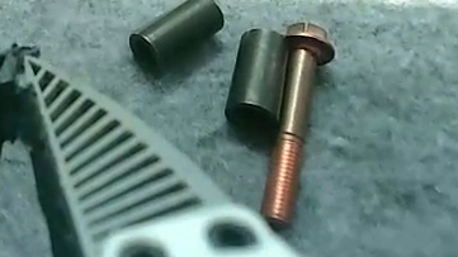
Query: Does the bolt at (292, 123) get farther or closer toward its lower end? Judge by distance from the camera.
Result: Closer.
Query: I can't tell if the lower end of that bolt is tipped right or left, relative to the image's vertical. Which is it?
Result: Left.
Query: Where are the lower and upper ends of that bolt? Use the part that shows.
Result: (272, 227) and (312, 23)
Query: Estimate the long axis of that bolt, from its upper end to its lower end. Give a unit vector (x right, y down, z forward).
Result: [-0.26, 0.89, -0.38]
